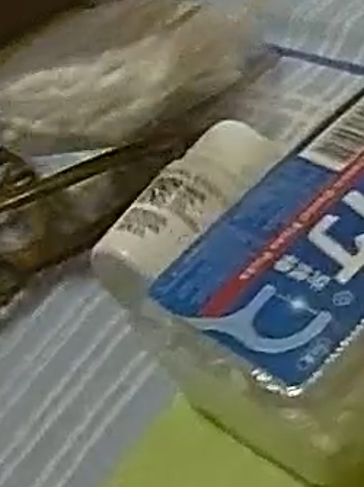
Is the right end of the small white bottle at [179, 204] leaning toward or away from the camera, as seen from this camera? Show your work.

Ends: right [258, 126]; left [101, 284]
Axis, left to right (right, down, forward): (0.64, -0.65, 0.41)
Result: away

